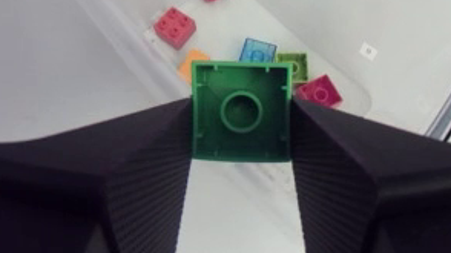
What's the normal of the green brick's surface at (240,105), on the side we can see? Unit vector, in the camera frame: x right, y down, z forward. x=-0.05, y=0.14, z=-0.99
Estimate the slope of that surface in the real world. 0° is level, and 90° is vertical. 22 degrees
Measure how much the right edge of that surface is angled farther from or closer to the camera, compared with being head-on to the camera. 0 degrees
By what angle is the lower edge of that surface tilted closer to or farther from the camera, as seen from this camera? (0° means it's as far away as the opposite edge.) 5 degrees farther
